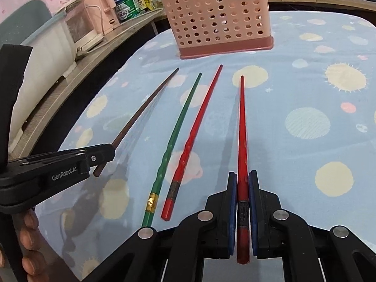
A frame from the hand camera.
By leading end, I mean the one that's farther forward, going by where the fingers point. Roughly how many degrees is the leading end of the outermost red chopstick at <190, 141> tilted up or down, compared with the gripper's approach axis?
36 degrees up.
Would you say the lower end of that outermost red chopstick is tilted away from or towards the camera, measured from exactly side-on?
Towards the camera.
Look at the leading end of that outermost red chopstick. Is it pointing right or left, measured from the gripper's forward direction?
Right.
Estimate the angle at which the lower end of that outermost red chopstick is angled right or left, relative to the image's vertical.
20 degrees left.
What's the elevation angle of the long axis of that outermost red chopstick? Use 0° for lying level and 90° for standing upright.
0 degrees.
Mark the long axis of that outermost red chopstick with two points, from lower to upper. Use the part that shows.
<164, 220> and <221, 64>
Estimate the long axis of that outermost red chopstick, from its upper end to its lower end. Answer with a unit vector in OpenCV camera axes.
[-0.31, 0.80, -0.52]
